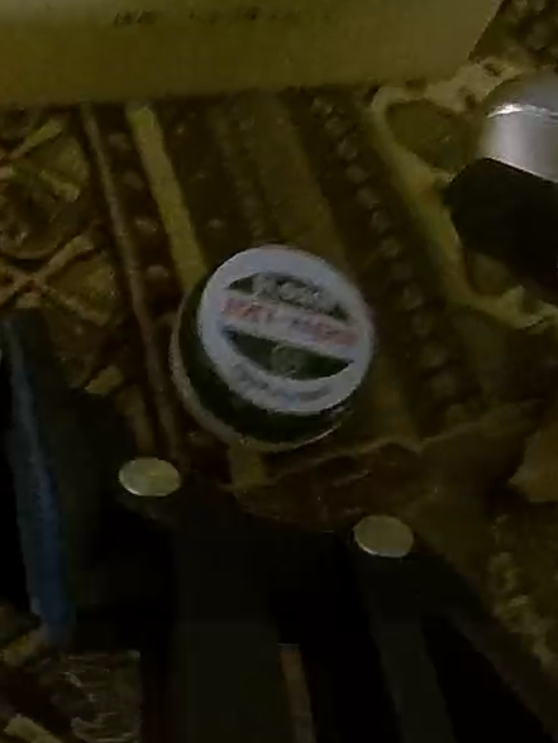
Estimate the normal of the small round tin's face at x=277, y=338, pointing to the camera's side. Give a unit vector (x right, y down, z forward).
(0.37, -0.41, -0.84)
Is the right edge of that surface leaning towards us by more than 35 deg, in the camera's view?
No
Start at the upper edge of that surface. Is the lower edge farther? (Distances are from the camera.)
No
